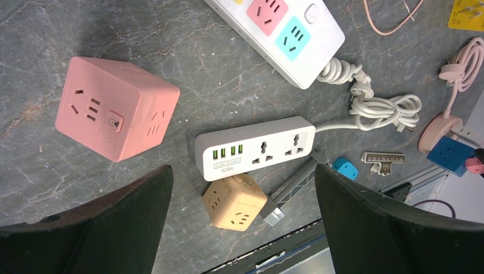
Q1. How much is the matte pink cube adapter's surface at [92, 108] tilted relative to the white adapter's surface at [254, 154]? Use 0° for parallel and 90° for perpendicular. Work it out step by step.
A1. Normal (right, down, forward): x=-0.21, y=0.18, z=-0.96
Other normal: x=0.43, y=0.45, z=-0.78
Result: 42 deg.

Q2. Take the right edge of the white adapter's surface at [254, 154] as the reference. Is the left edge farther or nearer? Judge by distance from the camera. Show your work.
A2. Normal (right, down, forward): x=0.43, y=0.45, z=-0.78
Result: Nearer.

